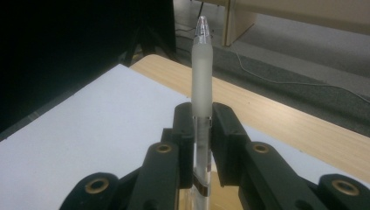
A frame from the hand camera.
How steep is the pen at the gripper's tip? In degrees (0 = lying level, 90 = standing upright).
42 degrees.
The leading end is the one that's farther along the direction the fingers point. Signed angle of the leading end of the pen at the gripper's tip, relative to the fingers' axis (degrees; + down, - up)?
-73
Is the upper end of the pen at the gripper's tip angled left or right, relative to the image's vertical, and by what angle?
0 degrees.
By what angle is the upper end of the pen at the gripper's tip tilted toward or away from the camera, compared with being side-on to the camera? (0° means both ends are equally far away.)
2 degrees toward the camera.
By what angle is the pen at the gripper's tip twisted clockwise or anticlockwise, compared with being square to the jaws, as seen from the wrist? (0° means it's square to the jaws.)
0 degrees.
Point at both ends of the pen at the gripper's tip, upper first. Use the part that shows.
(201, 16) and (201, 209)
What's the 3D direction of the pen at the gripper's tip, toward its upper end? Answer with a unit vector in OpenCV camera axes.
(0.00, -1.00, 0.00)
